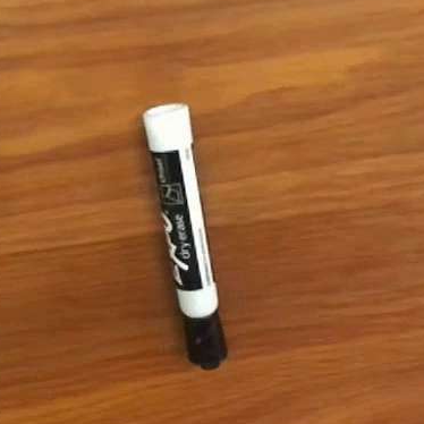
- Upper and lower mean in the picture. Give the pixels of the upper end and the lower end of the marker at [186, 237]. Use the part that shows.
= [161, 105] and [211, 369]
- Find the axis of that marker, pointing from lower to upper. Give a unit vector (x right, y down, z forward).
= x=-0.16, y=-0.92, z=-0.35
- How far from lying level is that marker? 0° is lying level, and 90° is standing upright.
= 2 deg
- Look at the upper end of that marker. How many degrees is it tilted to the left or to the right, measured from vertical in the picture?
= 11 deg left
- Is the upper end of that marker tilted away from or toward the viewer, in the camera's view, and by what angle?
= 22 deg toward
